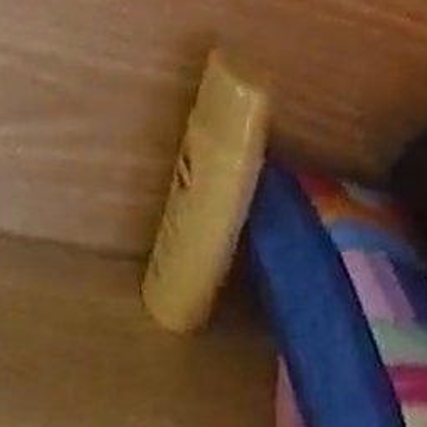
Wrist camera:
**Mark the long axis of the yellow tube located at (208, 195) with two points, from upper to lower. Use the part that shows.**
(246, 60) and (164, 329)

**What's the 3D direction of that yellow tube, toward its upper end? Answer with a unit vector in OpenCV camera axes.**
(0.31, -0.85, -0.42)

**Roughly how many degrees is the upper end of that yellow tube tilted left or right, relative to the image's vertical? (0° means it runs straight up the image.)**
Right by 17°

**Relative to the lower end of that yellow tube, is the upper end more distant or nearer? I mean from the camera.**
Nearer

